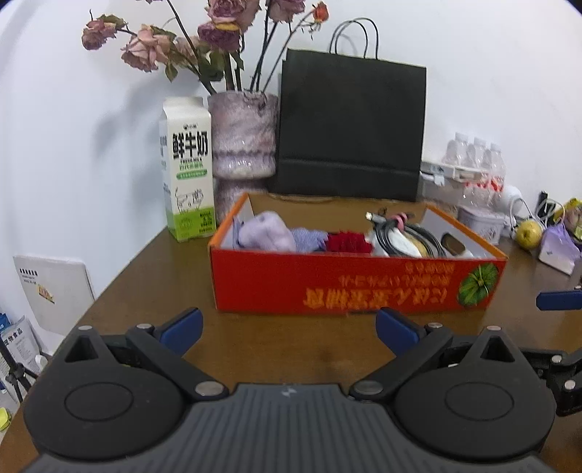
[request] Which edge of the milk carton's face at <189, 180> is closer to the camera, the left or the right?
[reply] left
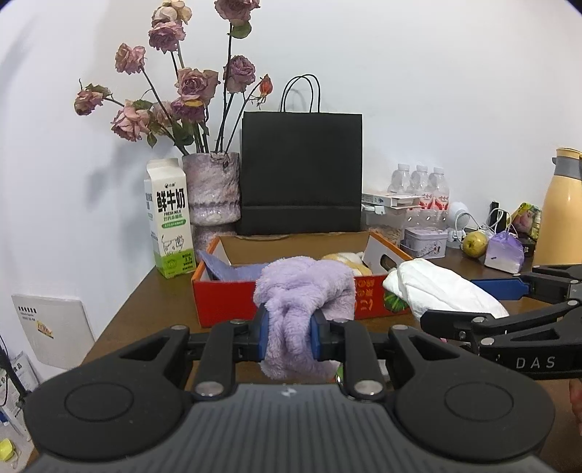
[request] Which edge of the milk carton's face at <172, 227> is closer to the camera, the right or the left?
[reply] left
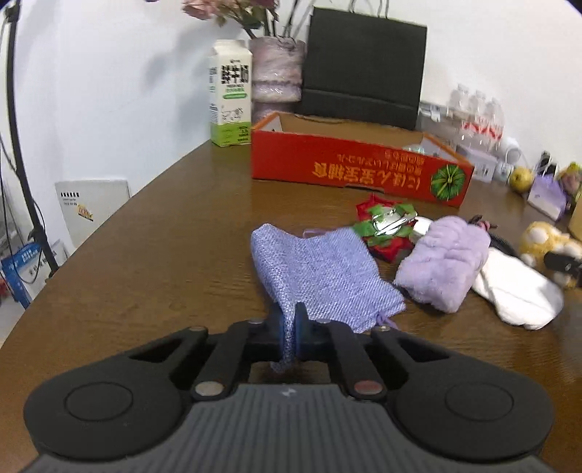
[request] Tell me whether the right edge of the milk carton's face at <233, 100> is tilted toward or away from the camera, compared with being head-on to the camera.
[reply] away
